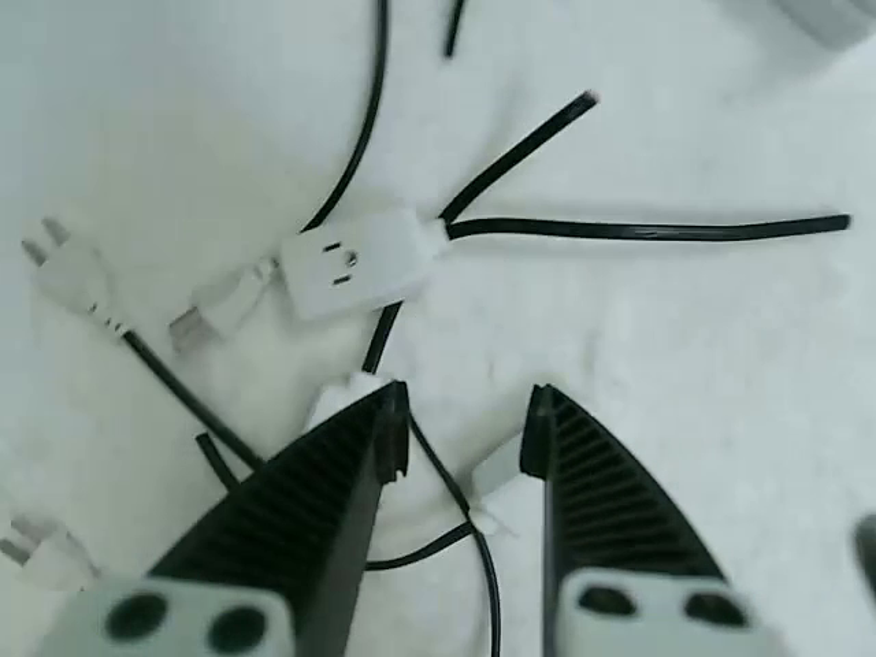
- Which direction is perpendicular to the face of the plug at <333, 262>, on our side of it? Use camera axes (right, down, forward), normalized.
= x=0.07, y=0.23, z=-0.97
